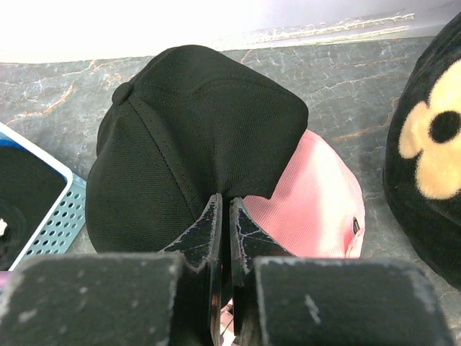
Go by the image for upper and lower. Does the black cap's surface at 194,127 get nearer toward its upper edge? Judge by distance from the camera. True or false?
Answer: false
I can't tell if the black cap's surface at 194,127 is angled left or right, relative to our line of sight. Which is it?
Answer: left
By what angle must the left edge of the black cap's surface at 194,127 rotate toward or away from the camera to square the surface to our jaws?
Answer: turn it 5 deg toward the camera
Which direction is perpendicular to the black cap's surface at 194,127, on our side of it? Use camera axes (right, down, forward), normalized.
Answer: (-0.09, -0.36, -0.93)
